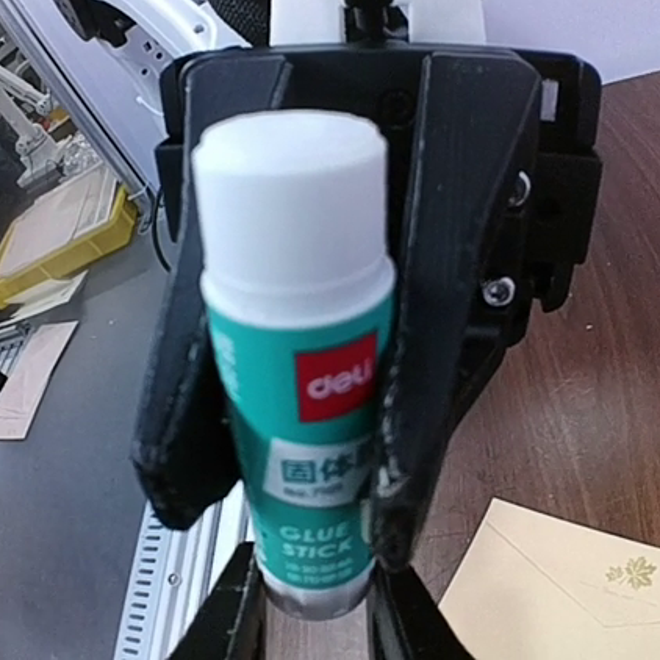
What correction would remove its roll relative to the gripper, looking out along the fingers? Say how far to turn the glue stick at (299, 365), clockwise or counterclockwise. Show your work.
Ends: lower (320, 619); upper (280, 111)
Axis, upper to lower (right, down, forward): (0.04, 0.86, 0.52)
Fingers: (-0.03, -0.48, 0.88)
Result: Turn it 2 degrees clockwise

